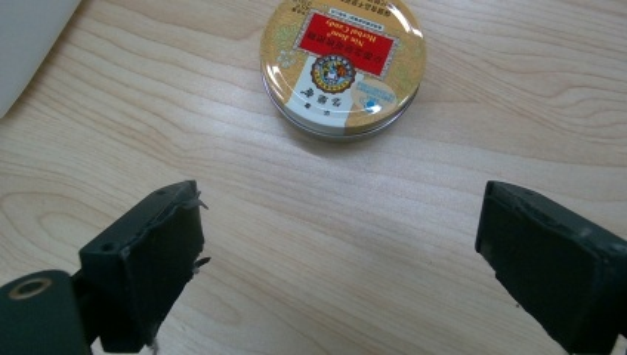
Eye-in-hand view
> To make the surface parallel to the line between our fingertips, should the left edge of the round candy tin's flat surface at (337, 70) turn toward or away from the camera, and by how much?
turn it toward the camera by 2 deg
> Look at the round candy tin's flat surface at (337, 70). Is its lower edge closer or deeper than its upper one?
closer
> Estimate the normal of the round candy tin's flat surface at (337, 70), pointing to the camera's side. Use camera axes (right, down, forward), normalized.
x=-0.02, y=-0.20, z=-0.98
